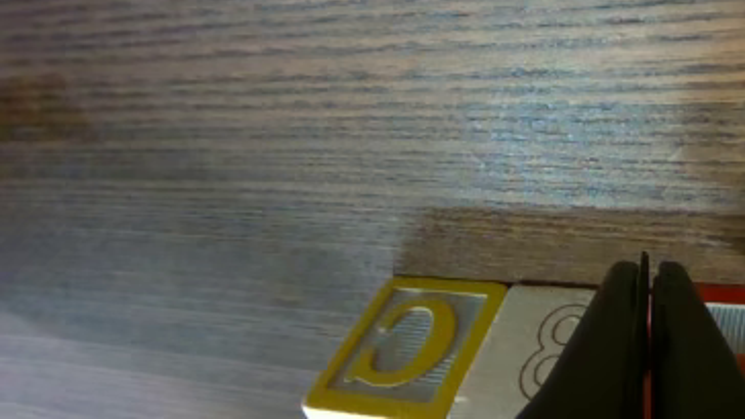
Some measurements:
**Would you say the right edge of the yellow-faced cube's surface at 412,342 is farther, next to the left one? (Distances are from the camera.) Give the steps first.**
Normal (right, down, forward): x=-0.41, y=-0.73, z=-0.54
Result: No.

